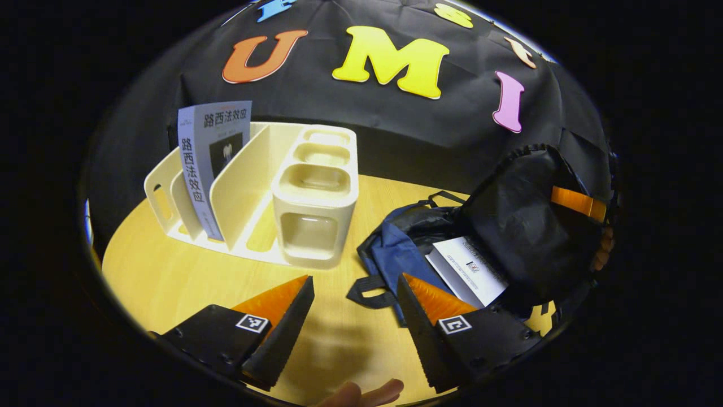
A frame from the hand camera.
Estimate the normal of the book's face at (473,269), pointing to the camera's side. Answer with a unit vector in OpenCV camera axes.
x=0.21, y=-0.76, z=-0.61
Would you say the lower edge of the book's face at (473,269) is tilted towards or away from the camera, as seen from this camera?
Towards.
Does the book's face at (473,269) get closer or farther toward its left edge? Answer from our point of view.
Closer.
